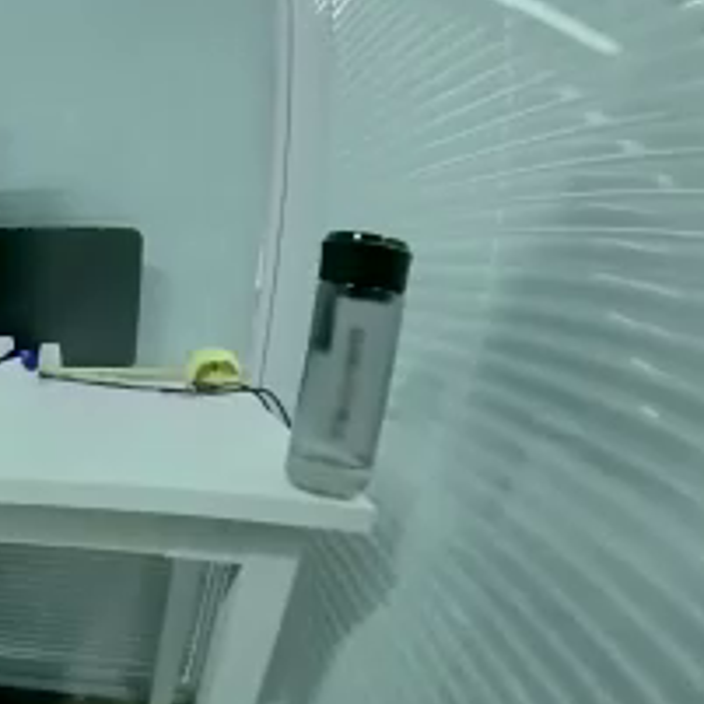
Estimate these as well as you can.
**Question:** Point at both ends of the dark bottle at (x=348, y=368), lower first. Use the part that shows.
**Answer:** (x=322, y=494) and (x=366, y=232)

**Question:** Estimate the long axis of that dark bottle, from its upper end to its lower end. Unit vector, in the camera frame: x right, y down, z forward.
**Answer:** (-0.16, 0.99, 0.05)

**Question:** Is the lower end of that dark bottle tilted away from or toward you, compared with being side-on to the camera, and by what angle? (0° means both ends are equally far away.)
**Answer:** 5° away.

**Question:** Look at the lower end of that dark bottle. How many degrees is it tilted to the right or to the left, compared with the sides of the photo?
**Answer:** 10° left.

